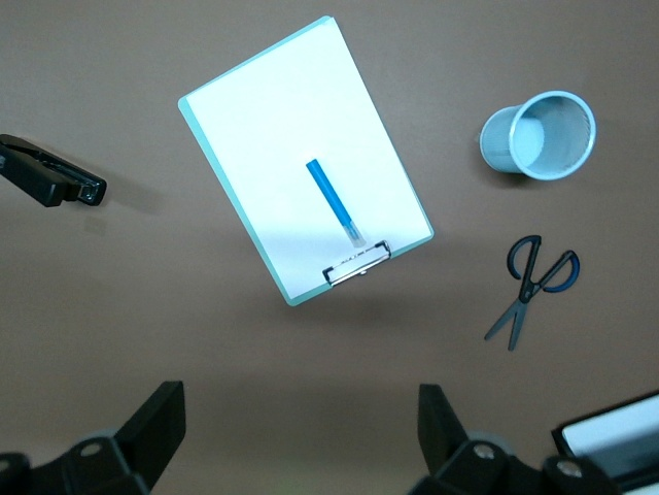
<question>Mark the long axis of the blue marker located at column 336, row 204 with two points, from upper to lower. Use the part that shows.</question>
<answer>column 310, row 161 and column 361, row 246</answer>
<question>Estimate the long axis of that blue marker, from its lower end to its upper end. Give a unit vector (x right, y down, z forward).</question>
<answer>x=-0.51, y=-0.83, z=-0.21</answer>
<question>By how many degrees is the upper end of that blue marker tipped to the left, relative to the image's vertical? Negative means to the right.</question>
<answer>31</answer>
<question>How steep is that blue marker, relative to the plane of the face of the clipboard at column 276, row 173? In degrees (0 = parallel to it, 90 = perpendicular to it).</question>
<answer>4 degrees</answer>
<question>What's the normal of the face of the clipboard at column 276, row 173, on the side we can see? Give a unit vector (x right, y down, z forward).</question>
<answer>x=-0.04, y=0.18, z=-0.98</answer>
